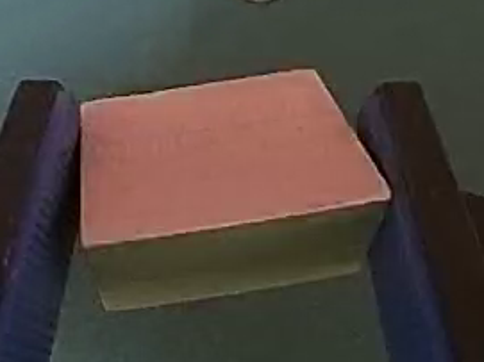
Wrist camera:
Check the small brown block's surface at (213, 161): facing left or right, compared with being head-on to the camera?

left

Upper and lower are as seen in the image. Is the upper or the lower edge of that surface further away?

upper

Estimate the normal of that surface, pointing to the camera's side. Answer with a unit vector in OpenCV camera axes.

x=-0.10, y=-0.83, z=-0.55

